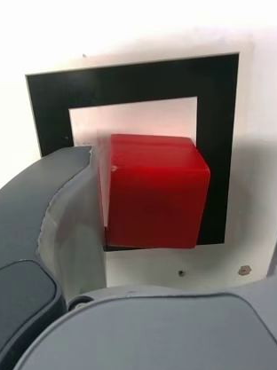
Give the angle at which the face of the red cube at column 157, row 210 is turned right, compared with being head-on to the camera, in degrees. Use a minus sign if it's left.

7

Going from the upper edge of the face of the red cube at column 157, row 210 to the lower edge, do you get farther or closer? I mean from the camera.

farther

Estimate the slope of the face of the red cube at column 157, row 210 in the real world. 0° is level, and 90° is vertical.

2°

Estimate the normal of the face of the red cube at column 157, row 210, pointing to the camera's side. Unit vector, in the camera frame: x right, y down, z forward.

x=0.06, y=0.44, z=-0.89

